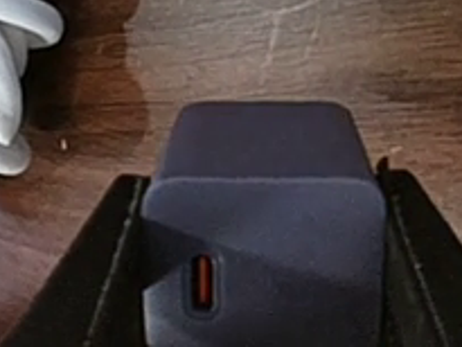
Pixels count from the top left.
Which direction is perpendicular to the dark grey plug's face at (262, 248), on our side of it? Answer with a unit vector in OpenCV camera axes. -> x=-0.06, y=0.37, z=-0.93
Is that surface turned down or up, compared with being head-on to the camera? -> down
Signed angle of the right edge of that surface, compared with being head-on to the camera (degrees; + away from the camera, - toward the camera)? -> -1
